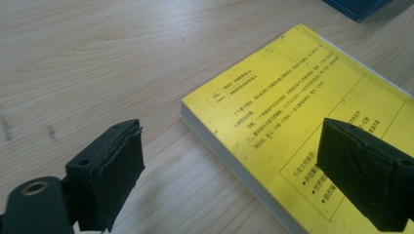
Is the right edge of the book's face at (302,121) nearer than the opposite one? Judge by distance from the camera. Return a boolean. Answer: false
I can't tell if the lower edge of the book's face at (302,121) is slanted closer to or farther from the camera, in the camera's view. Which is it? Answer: closer to the camera
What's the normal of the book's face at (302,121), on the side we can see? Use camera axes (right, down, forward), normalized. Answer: [0.13, -0.49, -0.86]
